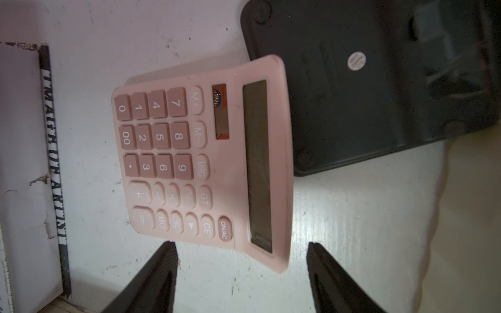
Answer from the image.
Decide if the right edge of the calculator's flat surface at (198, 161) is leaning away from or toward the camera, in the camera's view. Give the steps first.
Normal (right, down, forward): x=-0.29, y=0.18, z=-0.94
Result: Toward
